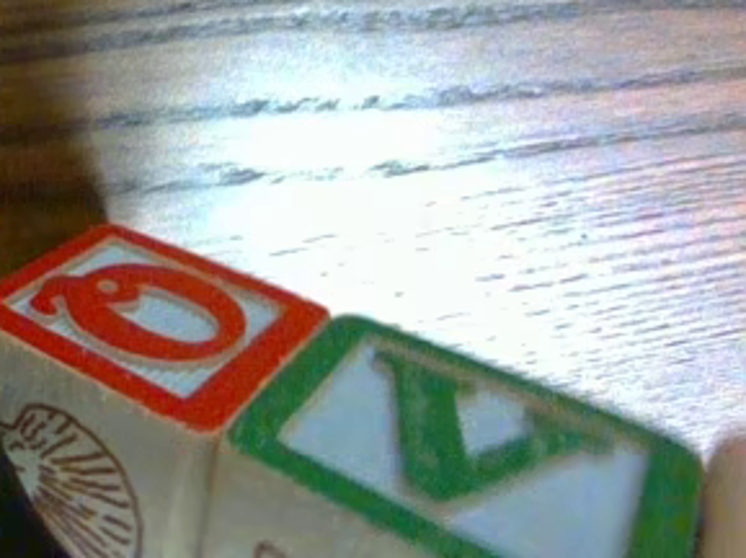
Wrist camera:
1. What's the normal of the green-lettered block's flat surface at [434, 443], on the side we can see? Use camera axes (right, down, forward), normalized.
x=0.18, y=-0.84, z=-0.51
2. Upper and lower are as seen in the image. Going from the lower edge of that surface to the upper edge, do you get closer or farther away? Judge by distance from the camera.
Farther away.
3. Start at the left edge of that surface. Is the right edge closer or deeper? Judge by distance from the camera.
Deeper.
